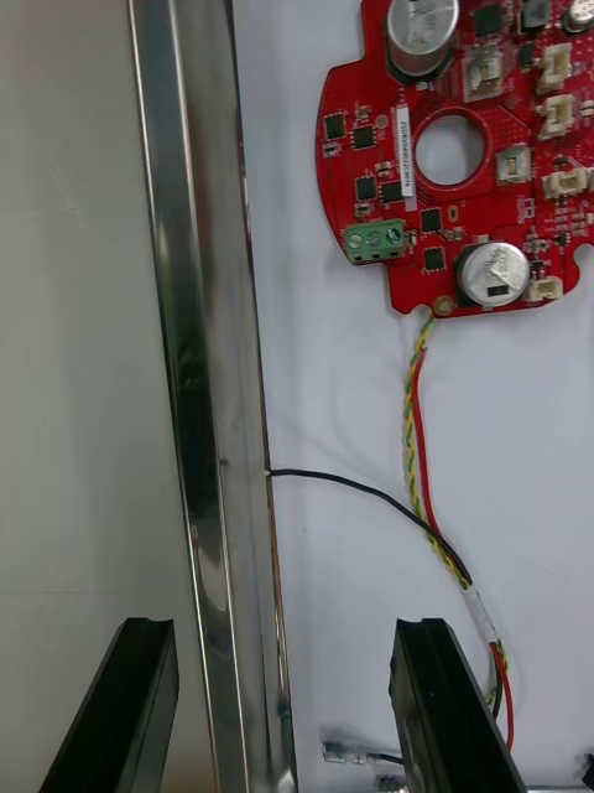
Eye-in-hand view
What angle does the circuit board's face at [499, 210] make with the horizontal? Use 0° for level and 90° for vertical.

11°

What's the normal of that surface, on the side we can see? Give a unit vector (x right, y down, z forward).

x=-0.21, y=0.28, z=-0.94

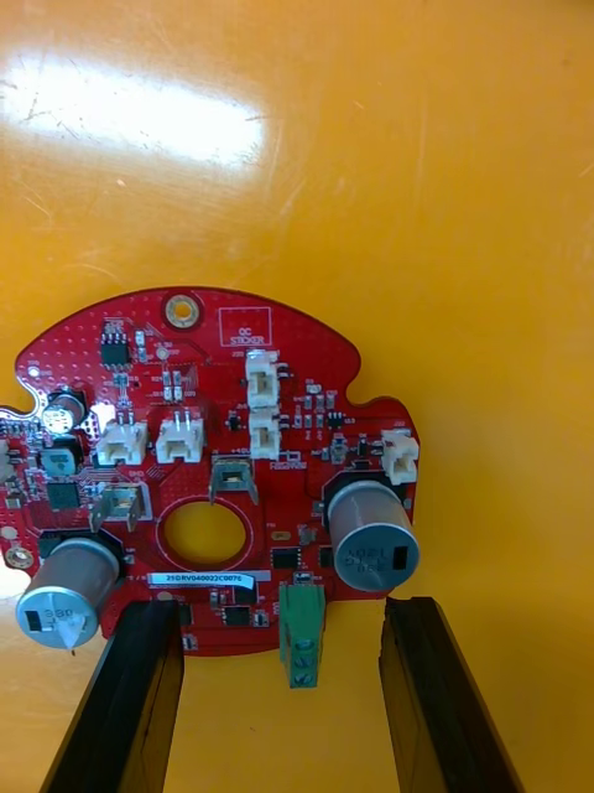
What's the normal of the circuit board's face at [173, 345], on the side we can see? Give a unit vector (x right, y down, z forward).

x=0.06, y=0.37, z=-0.93

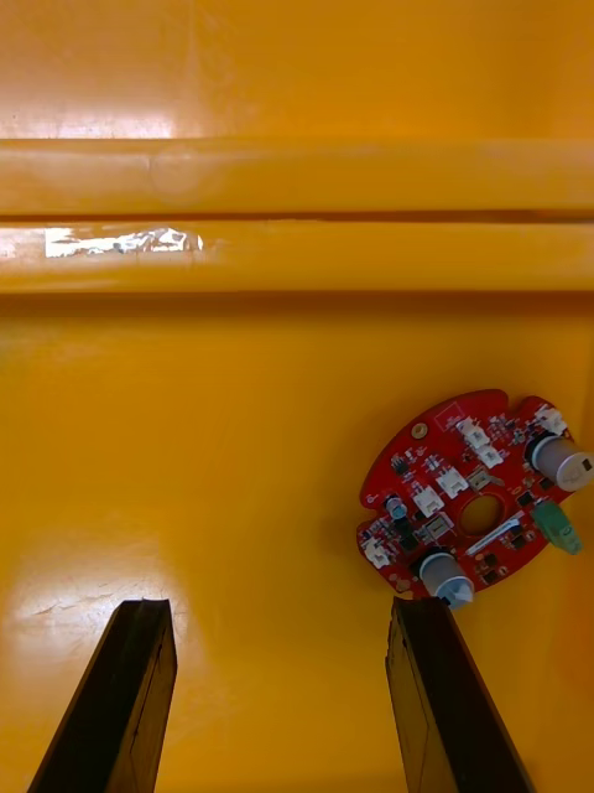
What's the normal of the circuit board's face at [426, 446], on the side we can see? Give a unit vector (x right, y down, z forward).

x=0.18, y=0.36, z=-0.92

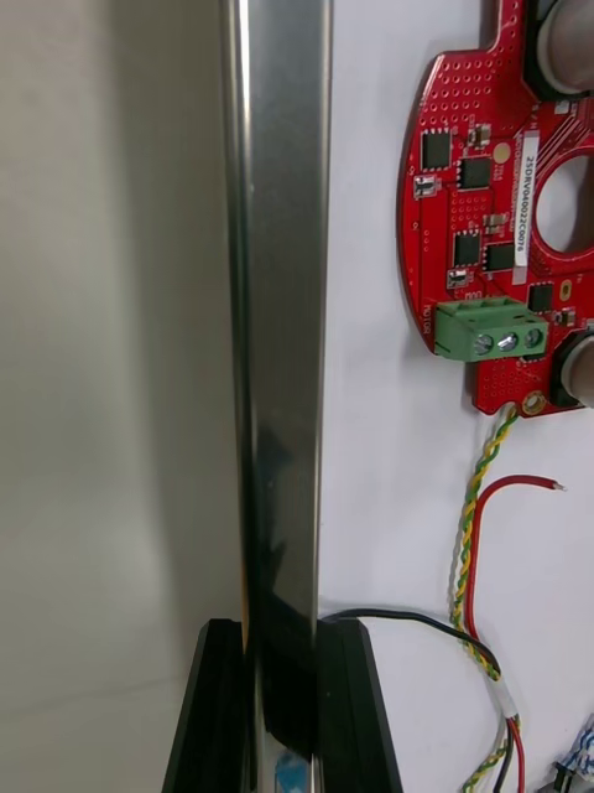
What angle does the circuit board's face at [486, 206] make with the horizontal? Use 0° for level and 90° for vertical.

1°

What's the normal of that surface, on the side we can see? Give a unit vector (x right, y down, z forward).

x=0.31, y=0.35, z=-0.88

